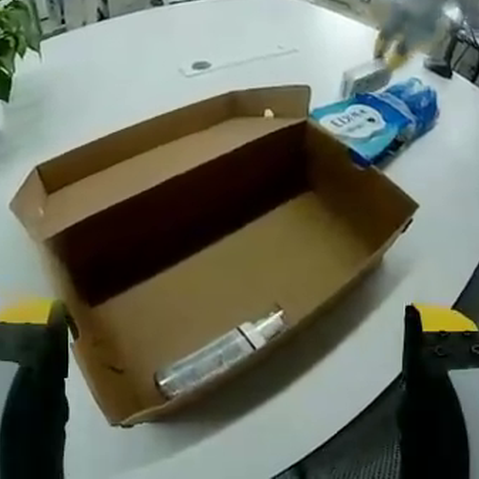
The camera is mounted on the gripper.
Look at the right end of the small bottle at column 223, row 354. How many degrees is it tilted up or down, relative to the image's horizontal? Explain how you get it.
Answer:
Ends: right column 285, row 314; left column 158, row 388
Result: Up by 30°.
